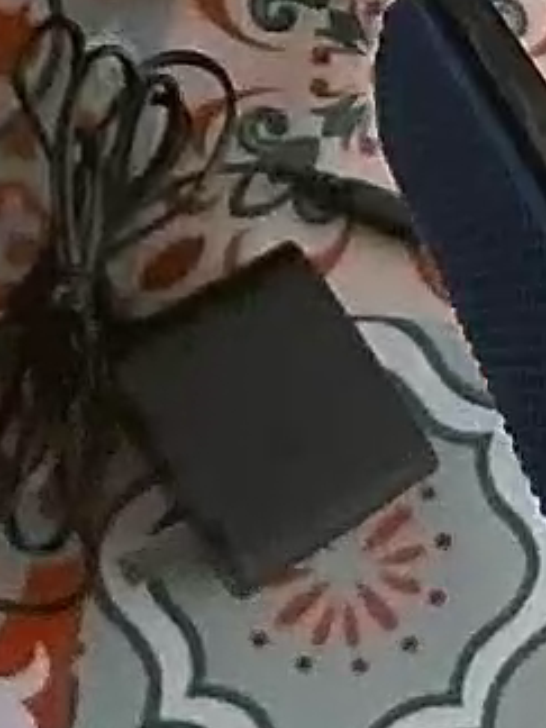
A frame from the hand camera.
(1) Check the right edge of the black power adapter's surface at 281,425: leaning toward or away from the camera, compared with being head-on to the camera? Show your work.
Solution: Normal (right, down, forward): (0.17, -0.17, -0.97)
Result: away
